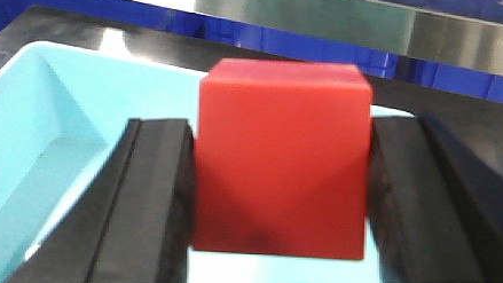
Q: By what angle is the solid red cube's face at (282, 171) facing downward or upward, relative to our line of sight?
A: 29 degrees downward
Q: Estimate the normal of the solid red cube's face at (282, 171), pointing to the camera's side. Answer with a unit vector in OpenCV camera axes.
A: [0.03, 0.45, -0.89]
